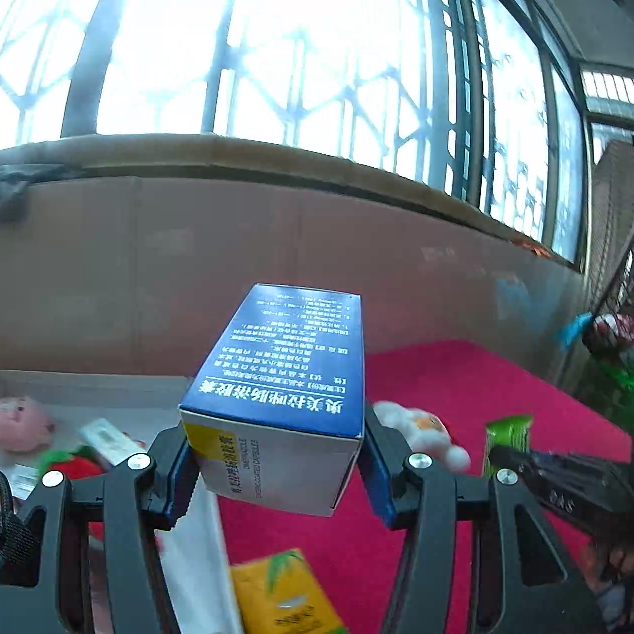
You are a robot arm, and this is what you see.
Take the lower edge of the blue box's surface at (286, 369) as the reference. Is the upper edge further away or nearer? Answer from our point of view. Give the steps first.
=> Normal (right, down, forward): (0.08, -0.85, -0.52)
Result: Further away
